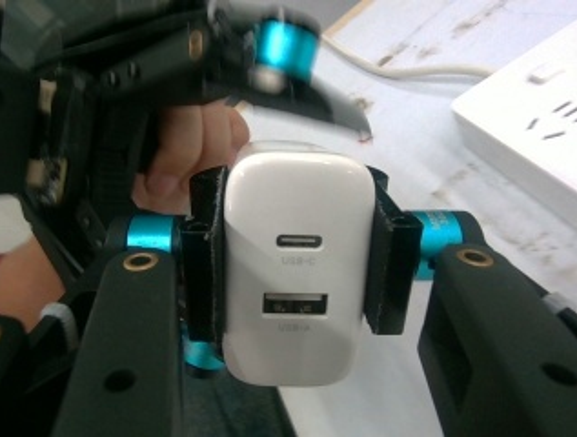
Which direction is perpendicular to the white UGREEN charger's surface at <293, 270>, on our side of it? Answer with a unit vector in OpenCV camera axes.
(0.07, 0.20, -0.98)
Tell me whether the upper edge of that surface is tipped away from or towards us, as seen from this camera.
towards
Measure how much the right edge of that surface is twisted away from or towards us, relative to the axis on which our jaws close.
1 degree towards
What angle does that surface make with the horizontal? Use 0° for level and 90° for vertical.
65 degrees
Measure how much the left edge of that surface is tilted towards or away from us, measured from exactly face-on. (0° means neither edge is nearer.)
5 degrees towards
